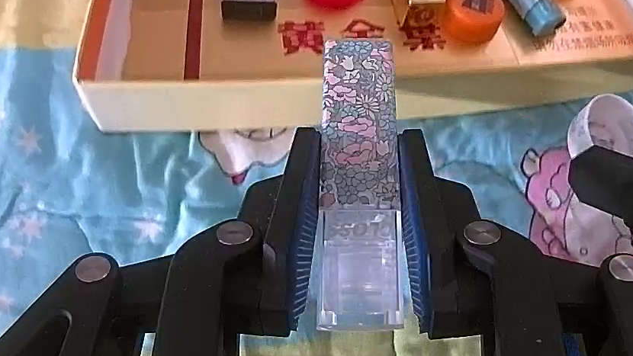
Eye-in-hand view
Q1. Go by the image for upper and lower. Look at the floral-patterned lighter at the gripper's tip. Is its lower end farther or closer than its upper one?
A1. Closer.

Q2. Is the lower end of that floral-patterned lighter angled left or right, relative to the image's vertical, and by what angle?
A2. Right by 1 deg.

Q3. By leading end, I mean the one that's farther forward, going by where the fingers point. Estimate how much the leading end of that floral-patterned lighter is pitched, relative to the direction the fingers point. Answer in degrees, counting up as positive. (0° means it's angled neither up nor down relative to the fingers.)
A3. 44

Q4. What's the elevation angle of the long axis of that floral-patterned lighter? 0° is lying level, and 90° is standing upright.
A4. 12 deg.

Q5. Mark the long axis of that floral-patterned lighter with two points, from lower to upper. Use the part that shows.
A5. (x=362, y=329) and (x=357, y=39)

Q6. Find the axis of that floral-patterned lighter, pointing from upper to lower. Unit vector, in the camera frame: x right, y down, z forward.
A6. (-0.02, 0.98, -0.21)

